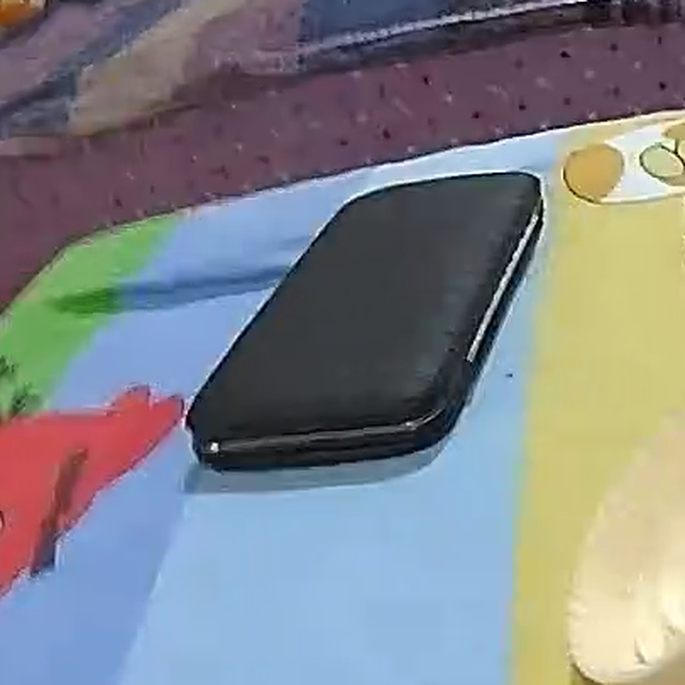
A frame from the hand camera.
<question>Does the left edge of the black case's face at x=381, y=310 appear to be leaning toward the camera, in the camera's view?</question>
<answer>No</answer>
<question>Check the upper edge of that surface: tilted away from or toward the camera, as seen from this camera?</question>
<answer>Away</answer>
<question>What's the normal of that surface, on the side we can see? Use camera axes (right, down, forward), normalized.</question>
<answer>x=-0.26, y=-0.85, z=-0.46</answer>
